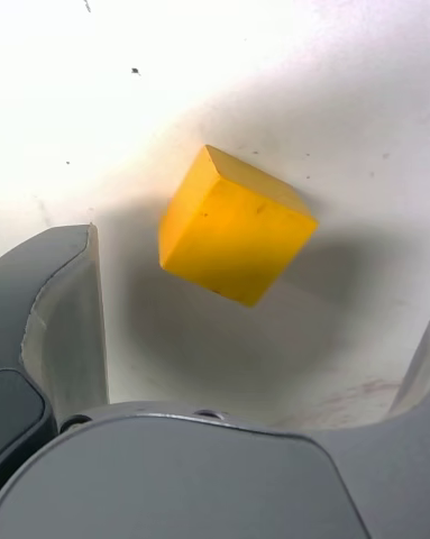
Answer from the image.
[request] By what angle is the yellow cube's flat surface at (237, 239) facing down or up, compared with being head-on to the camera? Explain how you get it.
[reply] Normal (right, down, forward): (0.14, 0.49, -0.86)
Result: down by 26°
